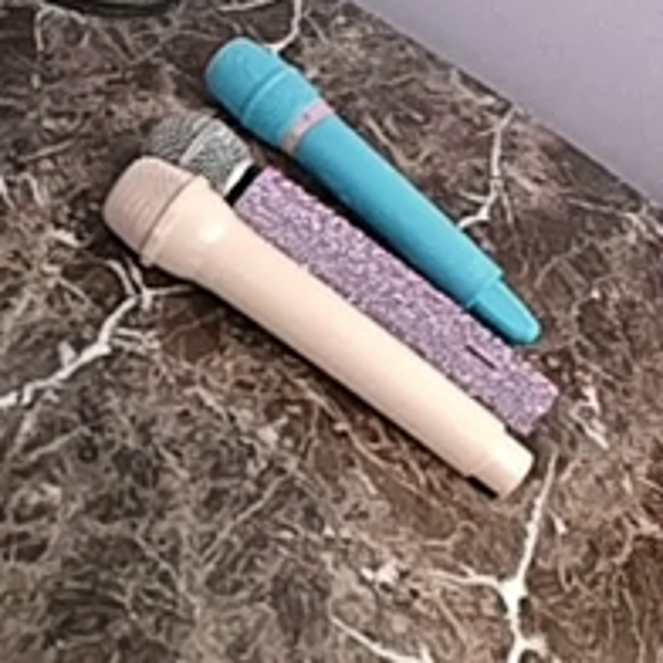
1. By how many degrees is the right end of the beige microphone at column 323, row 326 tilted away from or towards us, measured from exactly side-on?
1 degree away from us
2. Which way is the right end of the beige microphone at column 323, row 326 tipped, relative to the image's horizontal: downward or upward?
Downward
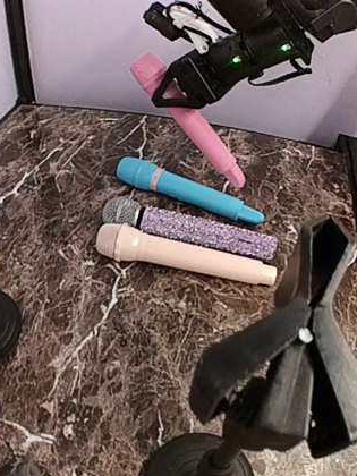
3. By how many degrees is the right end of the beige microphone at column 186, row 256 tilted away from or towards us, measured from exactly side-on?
1 degree towards us
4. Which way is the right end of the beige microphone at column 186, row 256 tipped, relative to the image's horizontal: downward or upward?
Downward
